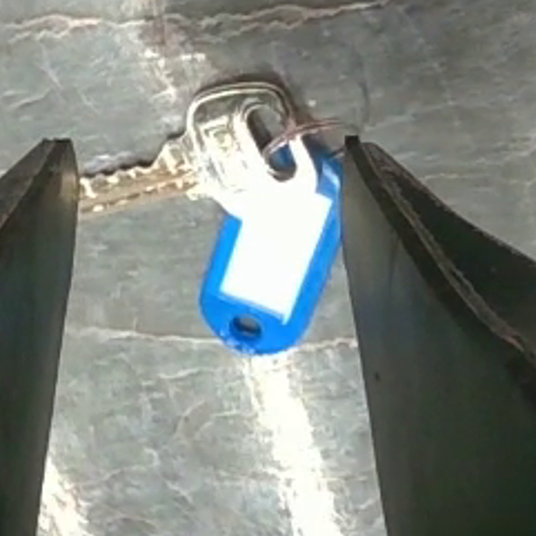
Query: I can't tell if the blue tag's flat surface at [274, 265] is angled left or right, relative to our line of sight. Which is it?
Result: left
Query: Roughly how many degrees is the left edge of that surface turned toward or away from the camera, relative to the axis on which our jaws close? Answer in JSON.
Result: {"direction": "away", "degrees": 12}
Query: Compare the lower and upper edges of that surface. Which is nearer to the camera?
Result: upper
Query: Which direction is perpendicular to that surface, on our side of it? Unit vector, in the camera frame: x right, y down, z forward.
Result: (-0.17, 0.59, -0.79)
